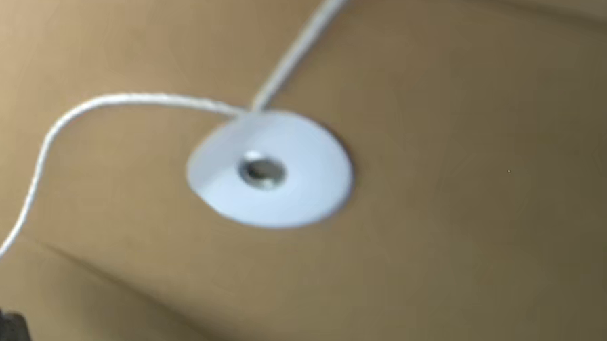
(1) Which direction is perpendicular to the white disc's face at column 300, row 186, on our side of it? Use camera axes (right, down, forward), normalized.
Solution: x=-0.06, y=0.62, z=-0.79
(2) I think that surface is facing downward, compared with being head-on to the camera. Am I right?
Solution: Yes.
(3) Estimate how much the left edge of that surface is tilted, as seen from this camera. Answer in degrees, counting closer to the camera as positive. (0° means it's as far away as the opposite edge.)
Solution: -5
